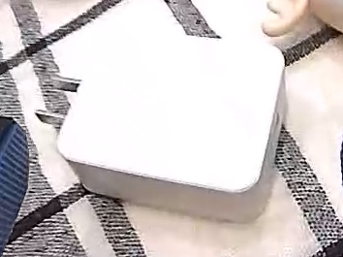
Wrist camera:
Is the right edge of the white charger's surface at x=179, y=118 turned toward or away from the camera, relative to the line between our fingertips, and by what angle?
9 degrees toward

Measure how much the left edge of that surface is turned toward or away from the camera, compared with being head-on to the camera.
10 degrees away

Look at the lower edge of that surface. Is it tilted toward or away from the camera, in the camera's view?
toward

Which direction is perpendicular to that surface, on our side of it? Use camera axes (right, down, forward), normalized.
[-0.17, -0.49, -0.86]

